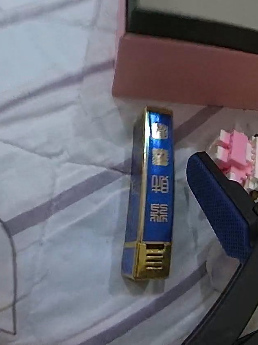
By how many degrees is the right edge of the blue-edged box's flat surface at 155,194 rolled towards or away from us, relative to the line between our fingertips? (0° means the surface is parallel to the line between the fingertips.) away by 3°
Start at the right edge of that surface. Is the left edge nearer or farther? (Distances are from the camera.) nearer
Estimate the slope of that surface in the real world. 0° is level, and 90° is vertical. 4°
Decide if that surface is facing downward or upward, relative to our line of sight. up
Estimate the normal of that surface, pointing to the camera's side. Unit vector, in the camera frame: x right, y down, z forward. (0.24, -0.28, -0.93)
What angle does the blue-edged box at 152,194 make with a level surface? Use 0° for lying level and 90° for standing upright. 1°
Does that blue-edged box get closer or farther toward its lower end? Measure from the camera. closer
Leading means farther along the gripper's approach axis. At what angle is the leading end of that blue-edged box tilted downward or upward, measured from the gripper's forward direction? up by 38°
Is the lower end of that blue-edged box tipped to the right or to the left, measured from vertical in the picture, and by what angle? left by 3°
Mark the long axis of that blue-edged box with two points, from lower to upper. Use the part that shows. 144,280 and 153,107
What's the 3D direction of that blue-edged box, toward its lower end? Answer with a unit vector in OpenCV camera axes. (-0.05, 0.95, -0.30)
